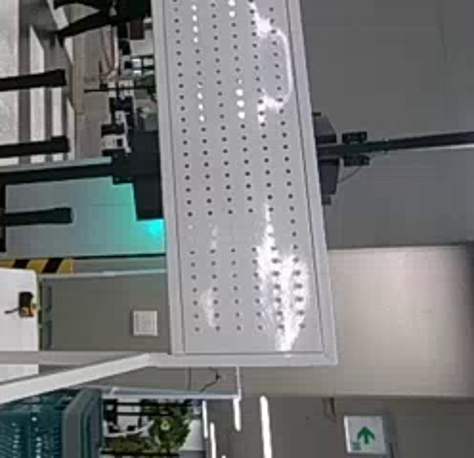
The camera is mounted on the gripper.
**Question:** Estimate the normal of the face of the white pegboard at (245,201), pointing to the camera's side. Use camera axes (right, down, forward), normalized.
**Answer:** [0.21, -0.15, -0.97]

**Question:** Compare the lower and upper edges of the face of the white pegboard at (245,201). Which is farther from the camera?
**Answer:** upper

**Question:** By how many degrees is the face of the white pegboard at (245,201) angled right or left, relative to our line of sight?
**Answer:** 13° right

